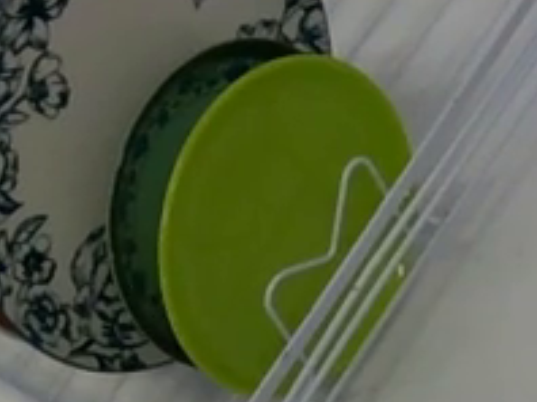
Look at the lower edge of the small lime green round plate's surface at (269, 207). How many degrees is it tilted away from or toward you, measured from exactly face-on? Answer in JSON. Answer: {"direction": "away", "degrees": 11}
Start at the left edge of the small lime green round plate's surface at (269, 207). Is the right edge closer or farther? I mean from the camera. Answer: Farther
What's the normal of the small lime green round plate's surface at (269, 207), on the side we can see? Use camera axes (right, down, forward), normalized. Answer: x=0.63, y=0.14, z=-0.77
